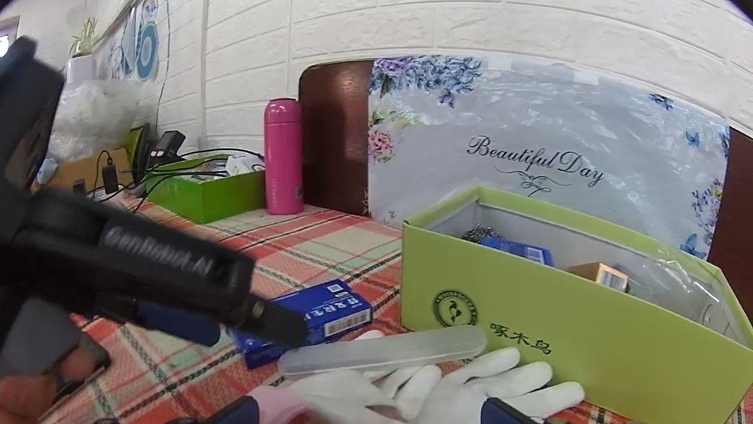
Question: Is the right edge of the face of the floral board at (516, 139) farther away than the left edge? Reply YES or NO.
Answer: NO

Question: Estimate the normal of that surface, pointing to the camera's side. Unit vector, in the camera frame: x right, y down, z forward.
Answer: (-0.58, 0.18, -0.80)

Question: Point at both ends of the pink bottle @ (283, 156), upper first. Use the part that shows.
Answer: (283, 98) and (285, 214)

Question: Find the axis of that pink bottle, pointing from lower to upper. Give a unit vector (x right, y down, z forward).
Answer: (0.03, -0.98, -0.21)

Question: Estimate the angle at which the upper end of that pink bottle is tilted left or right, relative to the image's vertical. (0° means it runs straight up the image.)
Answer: 1 degree left.

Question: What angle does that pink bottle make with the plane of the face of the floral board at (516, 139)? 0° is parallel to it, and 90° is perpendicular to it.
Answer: 2 degrees.

